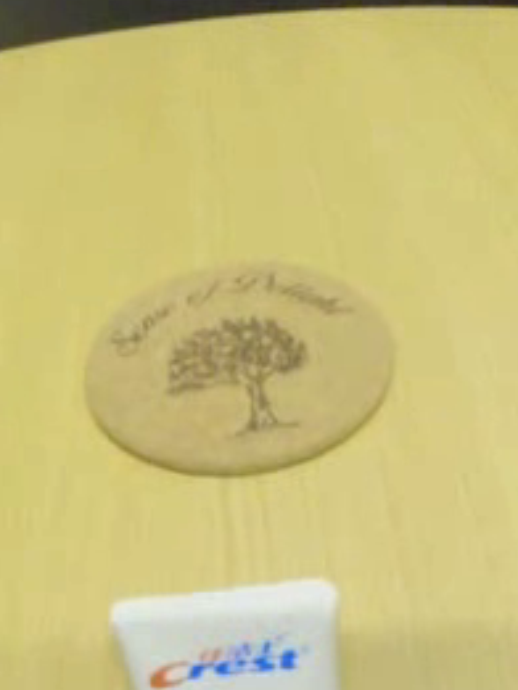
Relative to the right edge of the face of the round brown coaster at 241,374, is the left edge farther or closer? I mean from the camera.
Farther
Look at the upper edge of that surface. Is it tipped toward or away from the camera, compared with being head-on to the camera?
Away from the camera
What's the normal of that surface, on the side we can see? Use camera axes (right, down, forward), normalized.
(-0.10, -0.72, -0.68)
